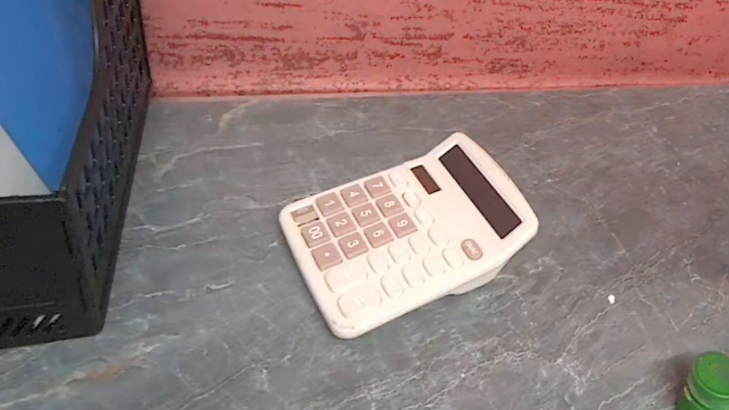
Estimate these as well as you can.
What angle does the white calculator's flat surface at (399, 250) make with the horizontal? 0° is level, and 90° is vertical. 8 degrees.
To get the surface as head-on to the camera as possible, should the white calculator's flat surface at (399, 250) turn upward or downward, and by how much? Turn it 43 degrees down.
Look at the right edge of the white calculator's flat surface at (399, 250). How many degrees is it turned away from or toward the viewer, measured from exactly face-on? 7 degrees toward.
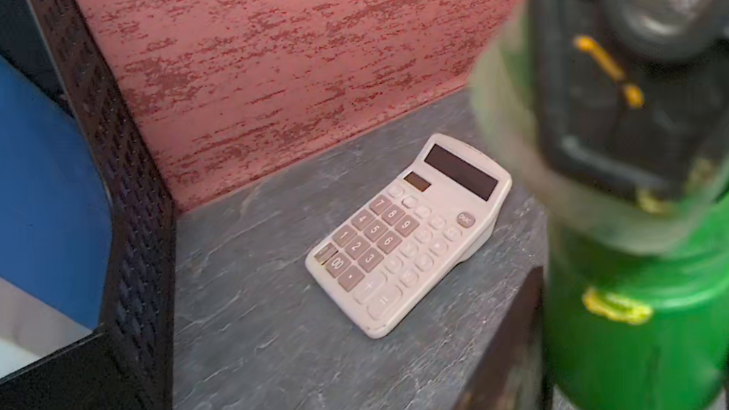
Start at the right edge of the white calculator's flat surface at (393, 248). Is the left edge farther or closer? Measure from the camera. Farther.
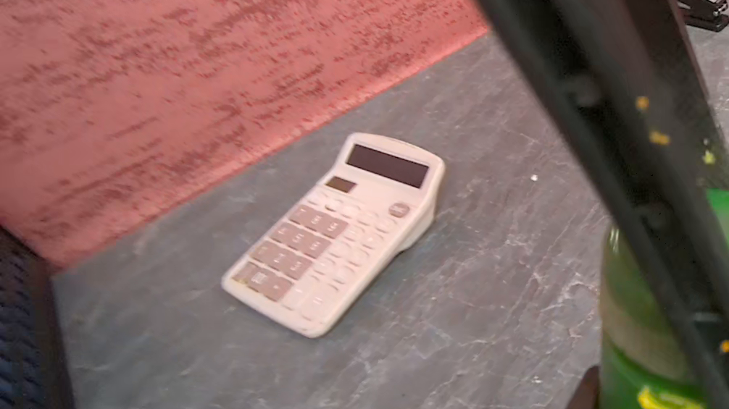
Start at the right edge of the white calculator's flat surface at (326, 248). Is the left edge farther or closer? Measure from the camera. Farther.
